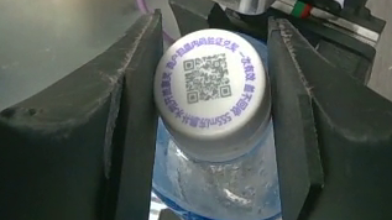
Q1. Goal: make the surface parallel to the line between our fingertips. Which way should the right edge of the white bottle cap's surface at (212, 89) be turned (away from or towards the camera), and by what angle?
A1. Turn it 5° away from the camera

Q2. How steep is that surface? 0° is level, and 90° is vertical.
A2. 9°

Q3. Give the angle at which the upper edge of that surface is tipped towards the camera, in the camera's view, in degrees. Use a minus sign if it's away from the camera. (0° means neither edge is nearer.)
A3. -17

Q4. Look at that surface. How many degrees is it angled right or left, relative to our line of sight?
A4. 7° left

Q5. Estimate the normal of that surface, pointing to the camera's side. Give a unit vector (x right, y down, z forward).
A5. (-0.15, -0.25, -0.96)

